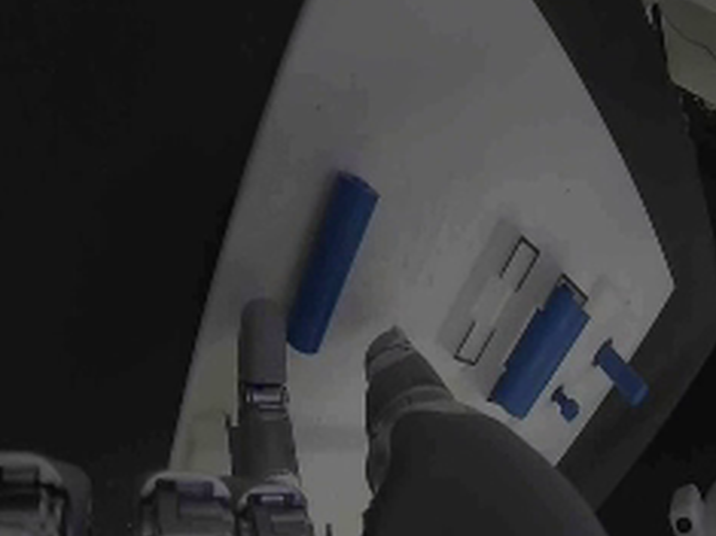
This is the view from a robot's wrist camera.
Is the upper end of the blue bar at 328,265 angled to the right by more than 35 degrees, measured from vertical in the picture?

no

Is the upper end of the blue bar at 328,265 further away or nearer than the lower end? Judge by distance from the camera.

nearer

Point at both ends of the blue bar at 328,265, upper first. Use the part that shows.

361,180 and 297,349

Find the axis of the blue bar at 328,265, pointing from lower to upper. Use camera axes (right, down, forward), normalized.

(0.43, -0.87, -0.23)

